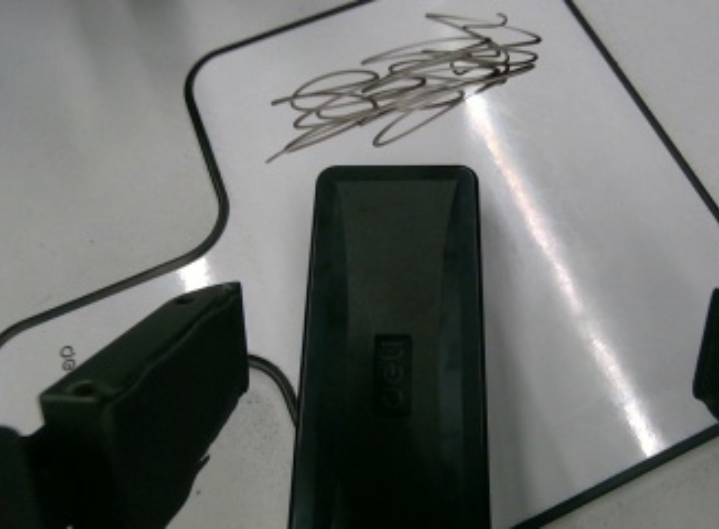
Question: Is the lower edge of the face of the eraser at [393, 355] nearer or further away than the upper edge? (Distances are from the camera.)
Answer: Nearer.

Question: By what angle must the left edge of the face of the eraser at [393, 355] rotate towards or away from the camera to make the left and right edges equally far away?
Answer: Turn it 5 degrees towards the camera.

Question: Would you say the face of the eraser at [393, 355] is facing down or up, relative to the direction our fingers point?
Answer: Up.

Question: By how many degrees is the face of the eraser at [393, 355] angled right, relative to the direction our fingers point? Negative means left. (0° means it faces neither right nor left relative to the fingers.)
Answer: -3

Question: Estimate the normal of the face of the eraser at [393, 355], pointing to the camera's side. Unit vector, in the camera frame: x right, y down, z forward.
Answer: [-0.15, -0.32, -0.93]

